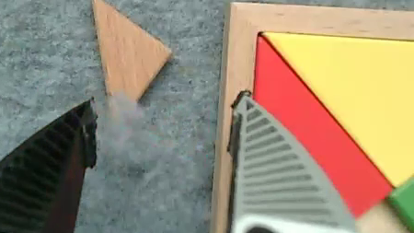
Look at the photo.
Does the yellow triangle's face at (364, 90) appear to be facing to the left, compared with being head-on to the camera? no
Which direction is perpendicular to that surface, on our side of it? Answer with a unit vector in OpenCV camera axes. x=0.16, y=0.19, z=-0.97
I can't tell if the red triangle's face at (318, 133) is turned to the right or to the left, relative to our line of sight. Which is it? to the right
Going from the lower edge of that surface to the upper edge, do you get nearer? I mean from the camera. yes
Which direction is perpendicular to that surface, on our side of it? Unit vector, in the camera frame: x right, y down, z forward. x=0.15, y=0.20, z=-0.97
